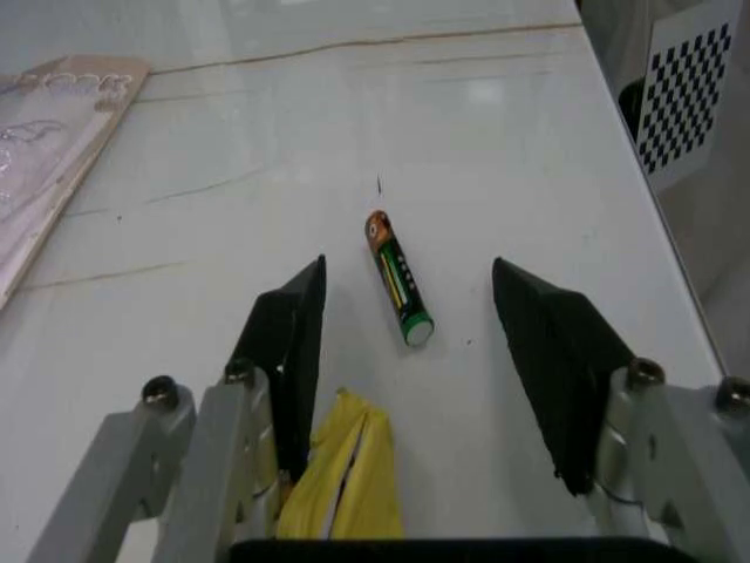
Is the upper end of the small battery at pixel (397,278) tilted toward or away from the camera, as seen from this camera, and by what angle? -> Away by 39 degrees
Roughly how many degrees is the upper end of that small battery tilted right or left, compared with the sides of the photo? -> Left by 21 degrees
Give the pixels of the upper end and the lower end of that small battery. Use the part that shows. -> (371,213) and (422,343)
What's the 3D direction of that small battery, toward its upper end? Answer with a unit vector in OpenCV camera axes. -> [-0.33, -0.70, 0.64]
